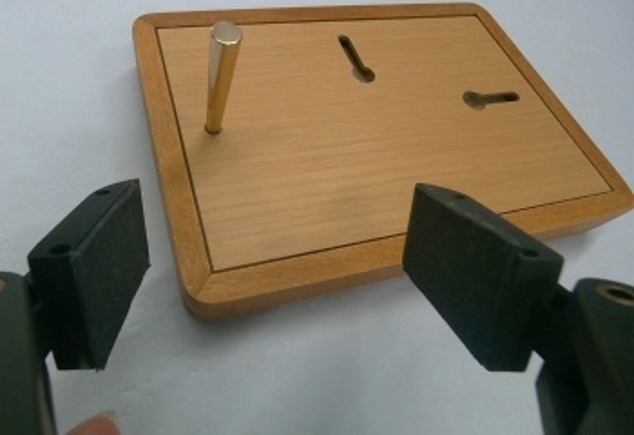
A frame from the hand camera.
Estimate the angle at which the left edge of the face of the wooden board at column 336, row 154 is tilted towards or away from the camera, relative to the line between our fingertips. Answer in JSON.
{"direction": "towards", "degrees": 9}
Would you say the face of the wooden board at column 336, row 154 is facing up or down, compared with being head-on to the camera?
Up
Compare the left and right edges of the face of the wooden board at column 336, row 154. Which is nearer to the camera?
Left
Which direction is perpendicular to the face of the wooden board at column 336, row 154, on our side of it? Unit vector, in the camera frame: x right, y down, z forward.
(0.30, -0.46, -0.84)
